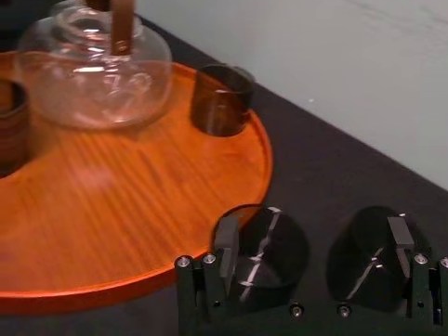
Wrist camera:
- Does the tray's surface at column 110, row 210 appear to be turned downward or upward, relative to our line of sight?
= upward
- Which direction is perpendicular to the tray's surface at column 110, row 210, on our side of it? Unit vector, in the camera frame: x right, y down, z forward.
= (0.15, -0.74, -0.65)
